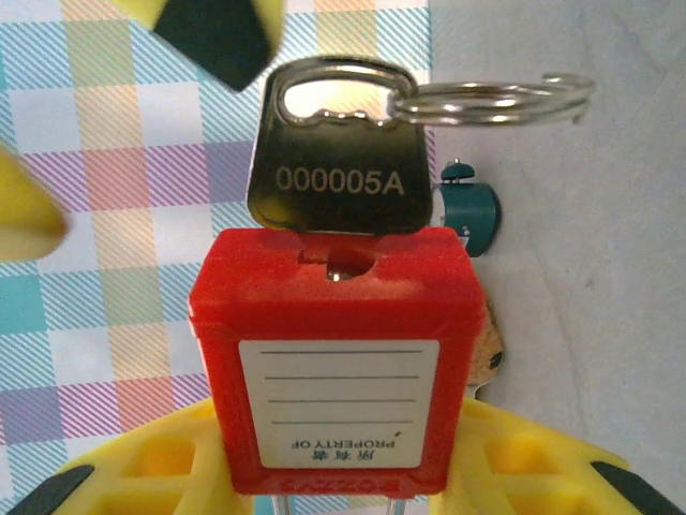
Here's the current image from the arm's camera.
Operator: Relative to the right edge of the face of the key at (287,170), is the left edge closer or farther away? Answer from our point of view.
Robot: Farther away.
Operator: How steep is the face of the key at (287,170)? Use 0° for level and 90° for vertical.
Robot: 71 deg.
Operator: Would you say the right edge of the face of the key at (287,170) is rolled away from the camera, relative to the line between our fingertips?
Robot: No.
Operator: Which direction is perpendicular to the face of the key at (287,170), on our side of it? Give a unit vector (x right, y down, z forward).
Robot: [-0.23, 0.13, -0.96]
